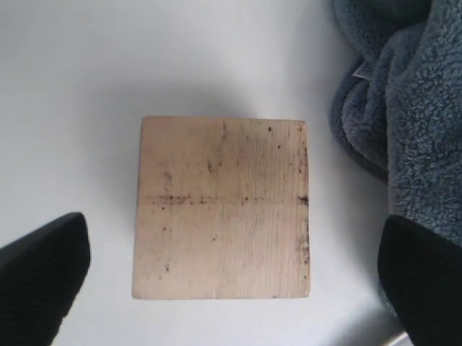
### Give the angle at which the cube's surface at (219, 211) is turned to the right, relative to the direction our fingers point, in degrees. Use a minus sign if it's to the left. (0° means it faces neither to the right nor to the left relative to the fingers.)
4

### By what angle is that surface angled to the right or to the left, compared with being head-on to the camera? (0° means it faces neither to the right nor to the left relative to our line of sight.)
3° to the right.

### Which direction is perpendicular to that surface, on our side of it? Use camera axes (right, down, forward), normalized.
(0.08, -0.10, -0.99)

